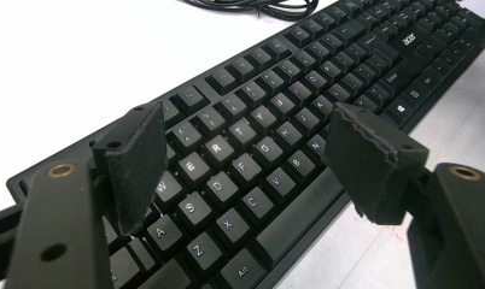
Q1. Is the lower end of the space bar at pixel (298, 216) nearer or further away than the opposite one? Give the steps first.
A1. Ends: lower (260, 257); upper (337, 176)
Axis, upper to lower (right, down, forward): (-0.71, 0.53, -0.46)
Result: nearer

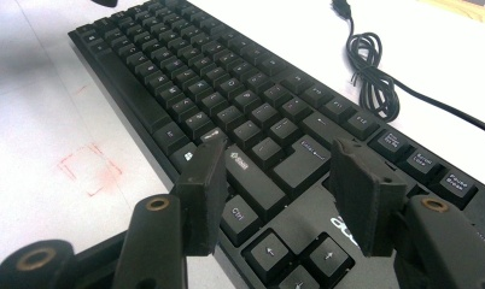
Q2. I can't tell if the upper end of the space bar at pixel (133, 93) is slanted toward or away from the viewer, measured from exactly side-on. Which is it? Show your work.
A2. Ends: upper (102, 54); lower (161, 127)
Axis, lower to upper (right, down, forward): (-0.60, -0.58, 0.54)
Result: away from the viewer

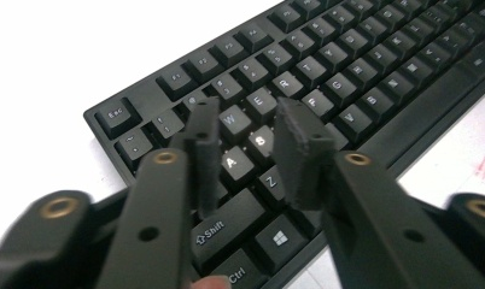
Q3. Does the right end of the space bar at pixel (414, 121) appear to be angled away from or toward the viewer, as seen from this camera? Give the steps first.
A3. Ends: right (468, 72); left (371, 161)
Axis, left to right (right, down, forward): (0.77, -0.56, 0.31)
Result: away from the viewer

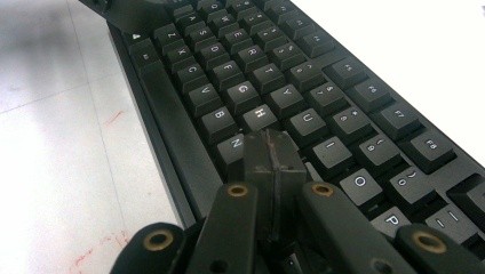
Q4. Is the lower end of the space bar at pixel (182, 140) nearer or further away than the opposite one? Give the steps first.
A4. Ends: lower (213, 212); upper (149, 64)
Axis, upper to lower (right, down, forward): (0.45, 0.76, -0.48)
Result: nearer

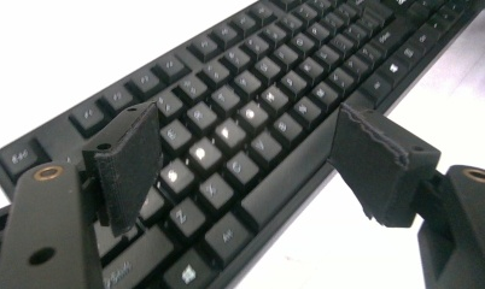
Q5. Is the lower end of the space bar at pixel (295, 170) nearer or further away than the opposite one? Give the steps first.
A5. Ends: lower (248, 223); upper (343, 115)
Axis, upper to lower (right, down, forward): (-0.66, 0.62, -0.43)
Result: nearer

